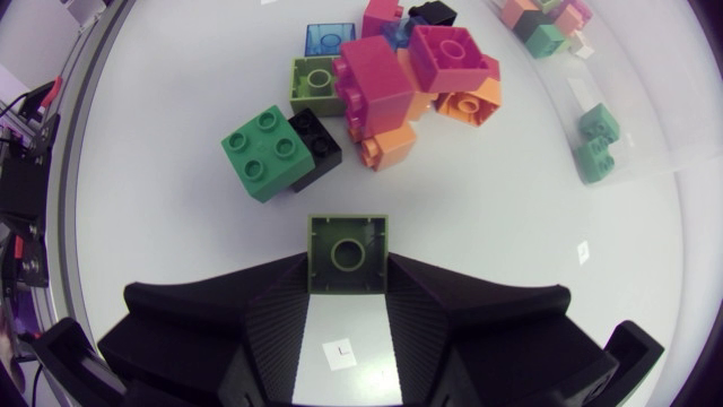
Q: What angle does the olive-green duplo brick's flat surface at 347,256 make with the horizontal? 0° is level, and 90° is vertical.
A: 5°
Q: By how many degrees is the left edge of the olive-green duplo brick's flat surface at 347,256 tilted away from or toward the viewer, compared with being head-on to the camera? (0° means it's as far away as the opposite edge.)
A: Away by 4°
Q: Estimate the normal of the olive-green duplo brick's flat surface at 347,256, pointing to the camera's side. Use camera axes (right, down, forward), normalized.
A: [-0.01, -0.19, -0.98]
